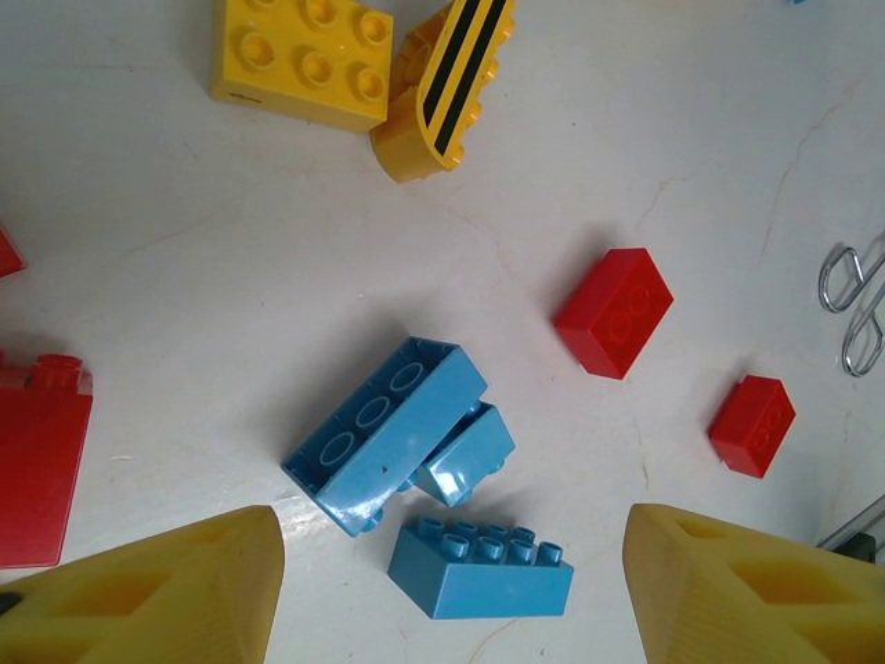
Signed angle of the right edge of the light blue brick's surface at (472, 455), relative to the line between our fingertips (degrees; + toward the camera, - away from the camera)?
-34
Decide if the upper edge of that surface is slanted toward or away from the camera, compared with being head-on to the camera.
toward
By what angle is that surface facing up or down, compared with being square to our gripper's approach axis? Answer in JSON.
{"direction": "up", "degrees": 18}
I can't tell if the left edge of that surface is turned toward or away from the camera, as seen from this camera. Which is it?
toward
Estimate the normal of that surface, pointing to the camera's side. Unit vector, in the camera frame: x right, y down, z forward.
x=0.55, y=0.11, z=-0.83
